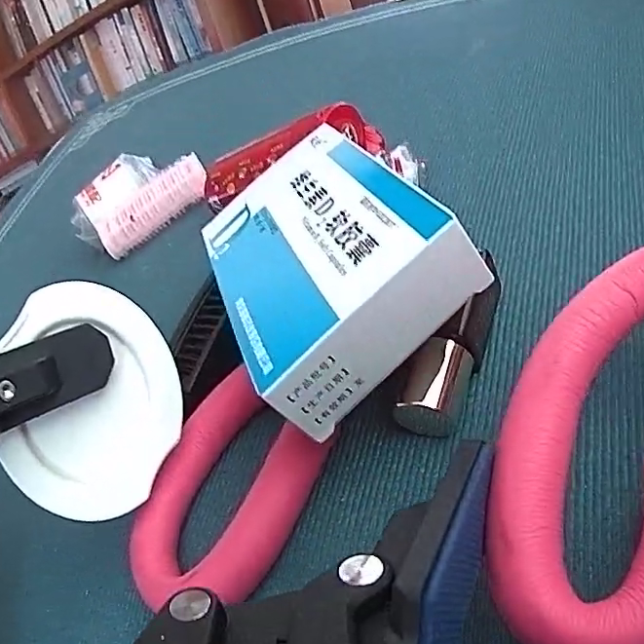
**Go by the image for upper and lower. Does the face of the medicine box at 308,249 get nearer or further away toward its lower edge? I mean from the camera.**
nearer

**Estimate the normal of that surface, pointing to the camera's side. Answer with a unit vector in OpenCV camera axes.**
x=-0.59, y=-0.58, z=-0.56

